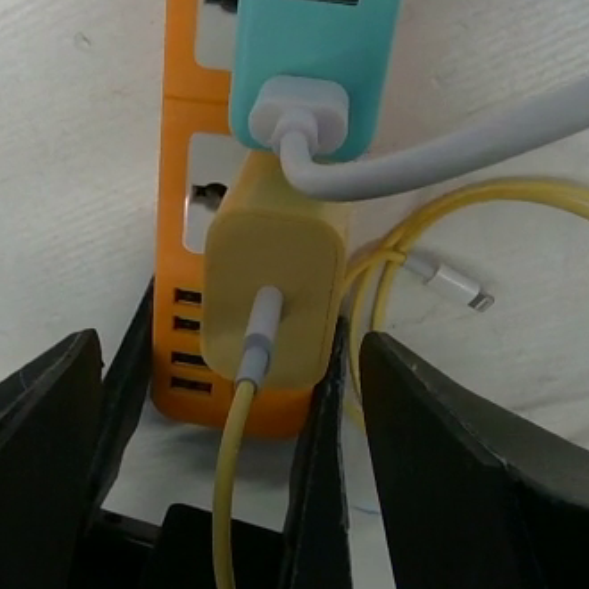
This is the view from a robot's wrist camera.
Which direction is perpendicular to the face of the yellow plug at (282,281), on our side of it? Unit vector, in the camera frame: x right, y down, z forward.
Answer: x=-0.06, y=0.51, z=-0.85
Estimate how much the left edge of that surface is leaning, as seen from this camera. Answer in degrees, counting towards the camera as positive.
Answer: -5
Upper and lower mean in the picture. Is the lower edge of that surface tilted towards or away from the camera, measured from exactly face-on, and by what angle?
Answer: 30° away
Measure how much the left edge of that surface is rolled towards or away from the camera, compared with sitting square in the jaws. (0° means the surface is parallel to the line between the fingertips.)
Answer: 8° away
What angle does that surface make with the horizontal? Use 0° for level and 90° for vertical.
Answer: 1°
